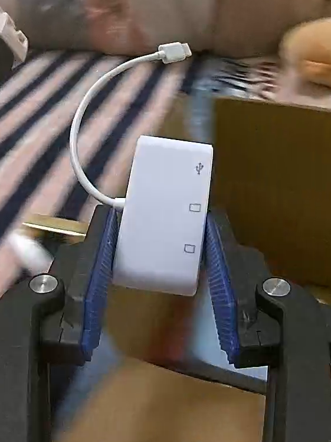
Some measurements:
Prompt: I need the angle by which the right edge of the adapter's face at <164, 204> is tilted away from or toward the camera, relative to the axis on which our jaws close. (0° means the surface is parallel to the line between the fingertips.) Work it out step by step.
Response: Normal (right, down, forward): x=0.02, y=-0.27, z=-0.96
Line between the fingertips: x=1.00, y=0.00, z=0.03
Result: 1 degree toward

